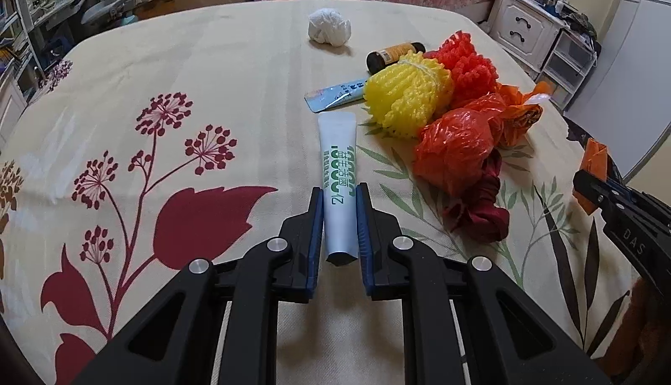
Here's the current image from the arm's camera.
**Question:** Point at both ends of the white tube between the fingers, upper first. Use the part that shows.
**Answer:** (337,111) and (341,265)

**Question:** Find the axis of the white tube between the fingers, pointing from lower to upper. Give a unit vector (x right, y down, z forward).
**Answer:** (-0.01, -0.88, 0.47)

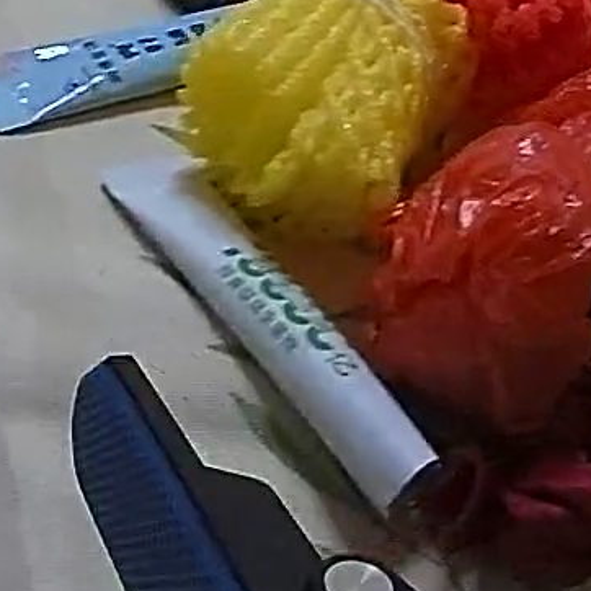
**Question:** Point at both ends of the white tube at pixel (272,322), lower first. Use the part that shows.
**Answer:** (412,491) and (123,156)

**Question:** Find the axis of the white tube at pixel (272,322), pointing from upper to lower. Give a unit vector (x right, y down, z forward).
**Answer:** (0.61, 0.63, -0.48)

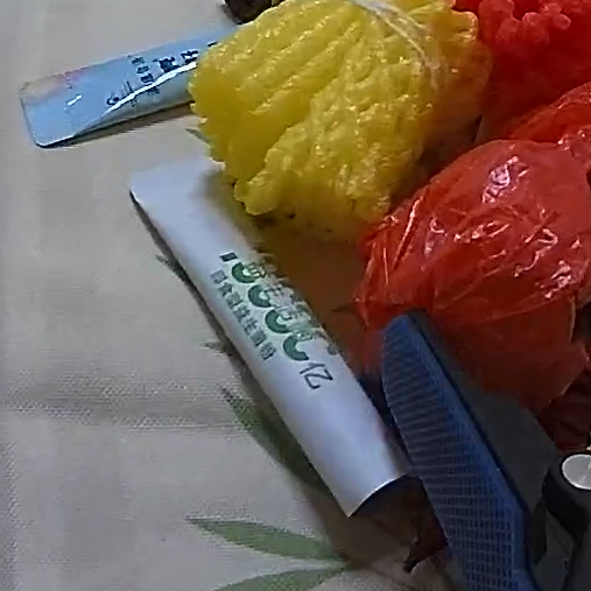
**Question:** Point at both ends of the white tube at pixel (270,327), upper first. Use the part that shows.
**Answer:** (158,160) and (381,493)

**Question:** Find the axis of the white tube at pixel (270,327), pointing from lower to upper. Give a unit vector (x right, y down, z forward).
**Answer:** (-0.50, -0.69, 0.52)

